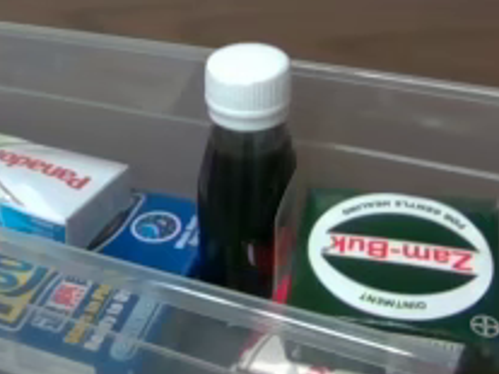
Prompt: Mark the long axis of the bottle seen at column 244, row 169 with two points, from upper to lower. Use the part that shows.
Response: column 254, row 45 and column 234, row 294

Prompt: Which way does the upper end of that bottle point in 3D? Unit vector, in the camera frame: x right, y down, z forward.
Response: [0.08, -0.88, -0.48]

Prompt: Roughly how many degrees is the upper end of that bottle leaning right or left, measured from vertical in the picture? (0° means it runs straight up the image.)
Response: Right by 5 degrees.

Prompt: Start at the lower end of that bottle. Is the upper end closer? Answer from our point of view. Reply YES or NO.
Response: YES

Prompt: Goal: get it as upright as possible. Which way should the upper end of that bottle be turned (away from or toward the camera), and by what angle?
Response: Turn it toward the camera by 9 degrees.

